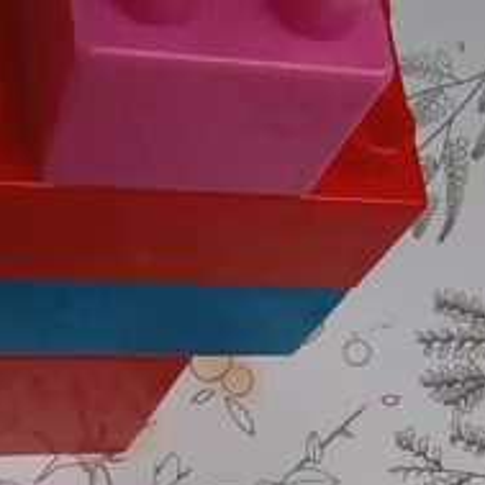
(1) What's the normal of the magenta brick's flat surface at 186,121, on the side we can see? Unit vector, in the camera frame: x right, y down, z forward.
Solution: [0.17, 0.84, -0.52]
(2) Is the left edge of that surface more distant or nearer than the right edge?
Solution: nearer
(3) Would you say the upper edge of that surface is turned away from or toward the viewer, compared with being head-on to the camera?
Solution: toward
